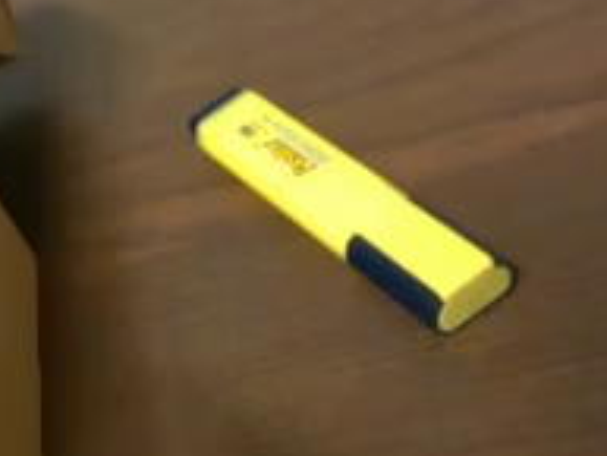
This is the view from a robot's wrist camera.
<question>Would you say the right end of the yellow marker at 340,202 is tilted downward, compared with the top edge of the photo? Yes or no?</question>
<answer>Yes</answer>
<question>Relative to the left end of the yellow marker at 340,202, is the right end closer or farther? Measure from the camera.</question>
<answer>Closer</answer>
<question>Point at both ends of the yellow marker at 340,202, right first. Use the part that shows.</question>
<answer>488,311 and 205,103</answer>
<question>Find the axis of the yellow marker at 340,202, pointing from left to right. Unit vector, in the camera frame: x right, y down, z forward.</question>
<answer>(0.58, 0.49, -0.65)</answer>
